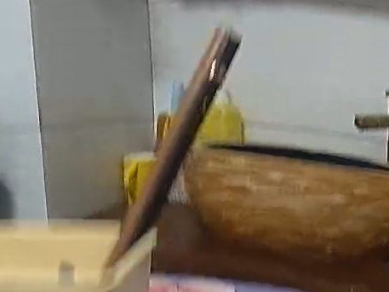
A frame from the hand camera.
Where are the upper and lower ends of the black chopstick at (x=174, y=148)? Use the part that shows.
(x=231, y=29) and (x=118, y=270)
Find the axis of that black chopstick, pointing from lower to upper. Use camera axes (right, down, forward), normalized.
x=0.40, y=-0.86, z=0.32
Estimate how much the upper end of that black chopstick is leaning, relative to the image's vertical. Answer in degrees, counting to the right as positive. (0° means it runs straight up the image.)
25
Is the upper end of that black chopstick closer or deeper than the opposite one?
Deeper
